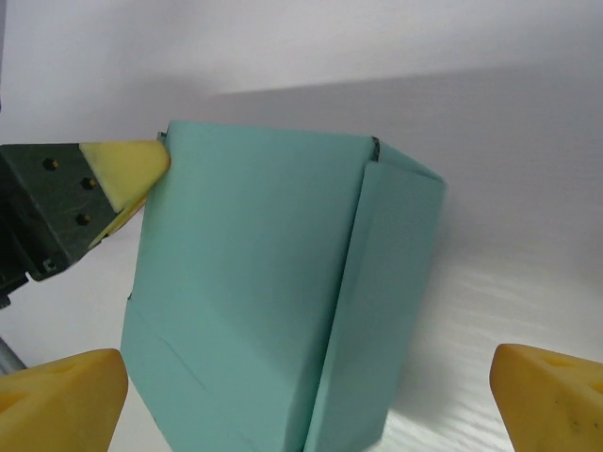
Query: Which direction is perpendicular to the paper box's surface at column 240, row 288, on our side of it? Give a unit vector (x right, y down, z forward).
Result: x=-0.69, y=-0.08, z=-0.72
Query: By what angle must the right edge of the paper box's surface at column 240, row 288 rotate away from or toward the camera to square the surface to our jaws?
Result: Turn it away from the camera by 43°.
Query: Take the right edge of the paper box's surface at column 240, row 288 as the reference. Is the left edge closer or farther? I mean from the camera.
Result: Farther.
